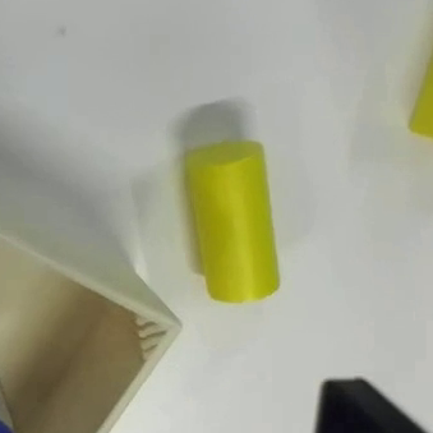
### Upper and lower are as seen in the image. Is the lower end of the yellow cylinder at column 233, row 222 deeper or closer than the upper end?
deeper

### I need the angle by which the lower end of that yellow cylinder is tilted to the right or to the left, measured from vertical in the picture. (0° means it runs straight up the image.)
right by 9°

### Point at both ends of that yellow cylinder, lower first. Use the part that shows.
column 245, row 301 and column 221, row 143

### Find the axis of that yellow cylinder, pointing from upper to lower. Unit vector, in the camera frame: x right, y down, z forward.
x=0.16, y=0.94, z=0.31

